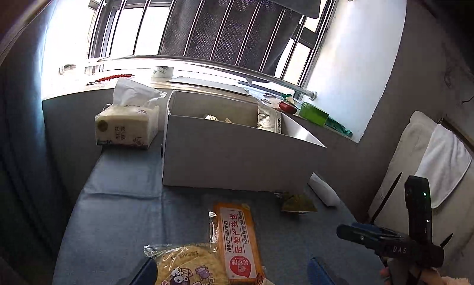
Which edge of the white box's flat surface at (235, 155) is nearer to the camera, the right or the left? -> left
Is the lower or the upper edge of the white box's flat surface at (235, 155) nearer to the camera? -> upper
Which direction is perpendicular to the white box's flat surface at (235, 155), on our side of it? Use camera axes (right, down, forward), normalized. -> (0.25, 0.44, -0.86)
